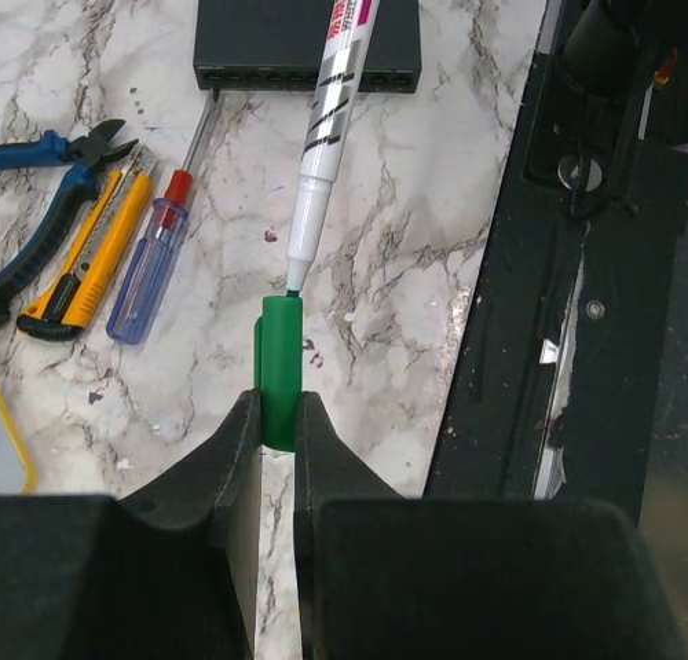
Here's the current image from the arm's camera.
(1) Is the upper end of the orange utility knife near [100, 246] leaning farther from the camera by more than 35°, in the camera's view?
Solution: no
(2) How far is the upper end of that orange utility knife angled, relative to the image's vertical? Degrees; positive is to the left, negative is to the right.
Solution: -27
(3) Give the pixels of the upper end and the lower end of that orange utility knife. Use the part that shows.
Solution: [150, 150] and [50, 344]
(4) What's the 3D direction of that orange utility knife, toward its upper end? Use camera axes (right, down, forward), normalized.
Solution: (0.31, -0.90, 0.31)
